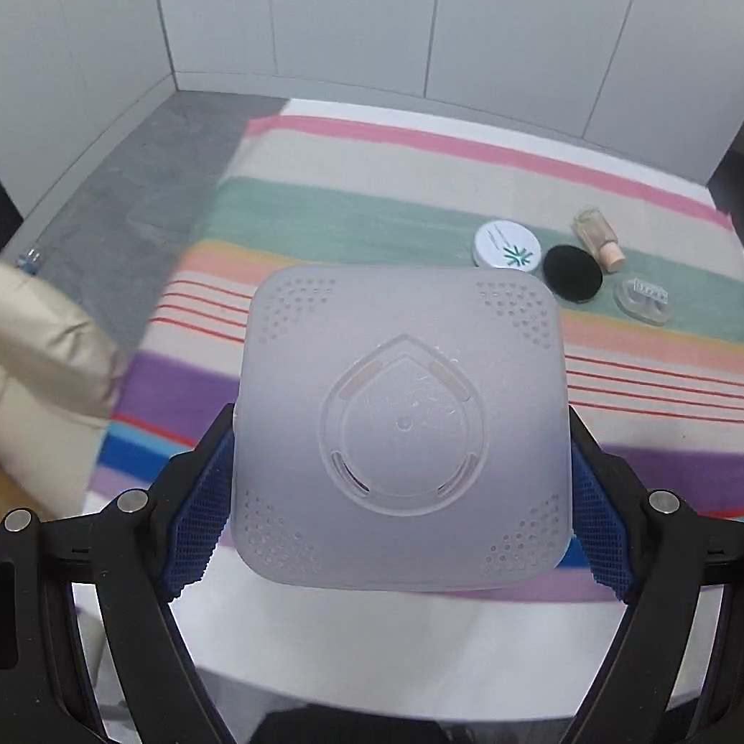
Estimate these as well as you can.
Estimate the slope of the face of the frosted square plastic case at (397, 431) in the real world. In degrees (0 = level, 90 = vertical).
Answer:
15 deg
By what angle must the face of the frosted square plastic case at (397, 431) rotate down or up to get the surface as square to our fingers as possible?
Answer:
Turn it 35 deg down
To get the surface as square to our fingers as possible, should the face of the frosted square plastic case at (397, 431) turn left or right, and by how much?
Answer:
Turn it 1 deg right
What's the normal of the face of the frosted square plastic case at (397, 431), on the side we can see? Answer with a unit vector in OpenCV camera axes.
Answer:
[-0.05, -0.17, -0.98]
